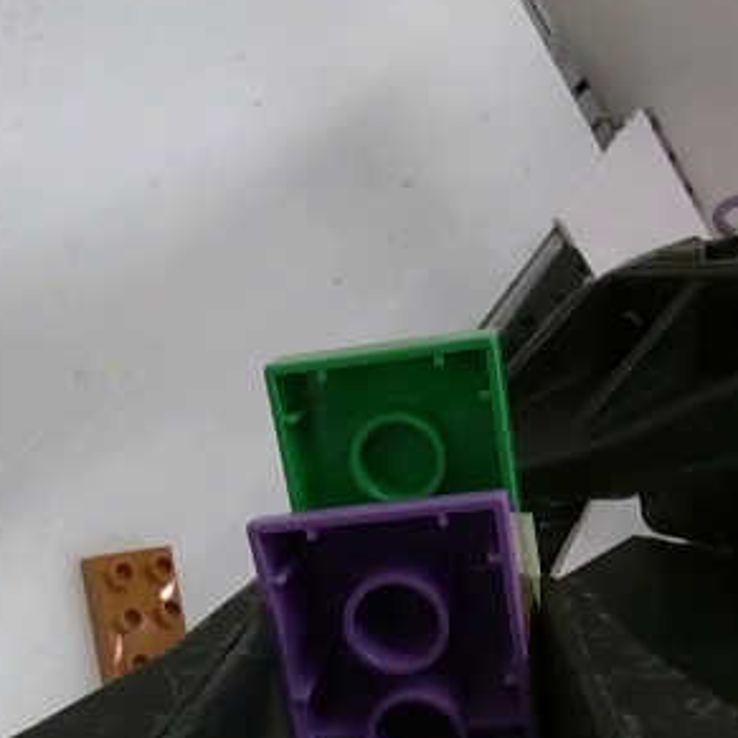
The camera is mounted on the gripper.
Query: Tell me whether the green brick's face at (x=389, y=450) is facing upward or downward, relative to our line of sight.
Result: Down.
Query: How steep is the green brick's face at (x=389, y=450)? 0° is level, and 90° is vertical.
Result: 60 deg.
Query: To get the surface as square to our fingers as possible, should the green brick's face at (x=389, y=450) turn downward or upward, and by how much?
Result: Turn it down by 35 deg.
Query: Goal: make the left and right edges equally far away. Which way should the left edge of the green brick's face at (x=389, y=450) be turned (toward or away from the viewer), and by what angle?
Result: Turn it toward the viewer by 8 deg.
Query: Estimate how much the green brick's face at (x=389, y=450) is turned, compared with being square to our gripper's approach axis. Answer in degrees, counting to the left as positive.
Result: 4
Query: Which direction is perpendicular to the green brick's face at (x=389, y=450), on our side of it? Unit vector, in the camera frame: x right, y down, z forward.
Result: x=-0.15, y=0.15, z=-0.98
